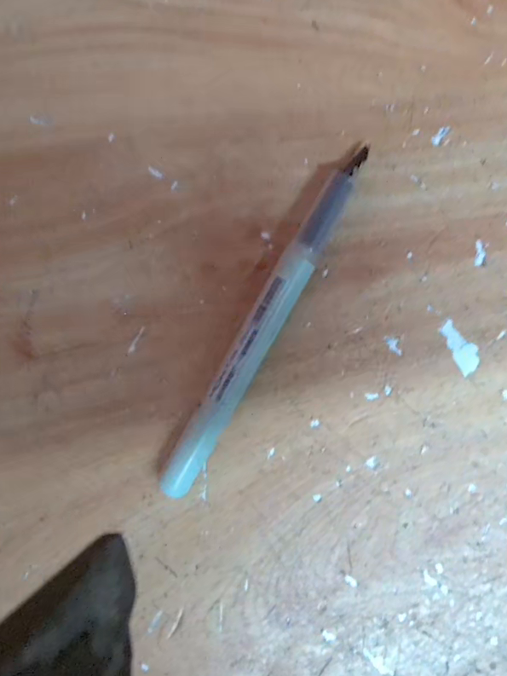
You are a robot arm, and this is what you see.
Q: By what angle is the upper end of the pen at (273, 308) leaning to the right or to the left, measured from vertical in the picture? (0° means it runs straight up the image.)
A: 29 deg right
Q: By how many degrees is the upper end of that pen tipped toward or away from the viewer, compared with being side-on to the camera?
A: 3 deg away
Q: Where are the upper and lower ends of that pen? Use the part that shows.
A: (364, 144) and (168, 495)
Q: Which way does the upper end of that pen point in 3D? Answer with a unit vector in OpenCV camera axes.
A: [0.50, -0.87, -0.01]
